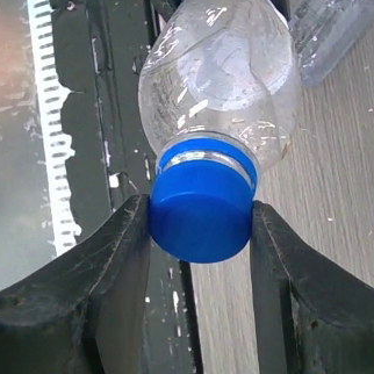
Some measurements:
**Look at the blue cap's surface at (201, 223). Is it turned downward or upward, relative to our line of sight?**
down

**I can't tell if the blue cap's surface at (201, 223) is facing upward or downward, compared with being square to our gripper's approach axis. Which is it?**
up

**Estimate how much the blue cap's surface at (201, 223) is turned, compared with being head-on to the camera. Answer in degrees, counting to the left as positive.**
5

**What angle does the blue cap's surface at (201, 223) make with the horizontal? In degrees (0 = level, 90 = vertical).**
32°

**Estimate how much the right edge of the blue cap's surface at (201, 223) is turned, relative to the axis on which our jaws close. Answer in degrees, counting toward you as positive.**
3

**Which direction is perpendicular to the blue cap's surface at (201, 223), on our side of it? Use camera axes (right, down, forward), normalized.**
(-0.09, 0.52, -0.85)

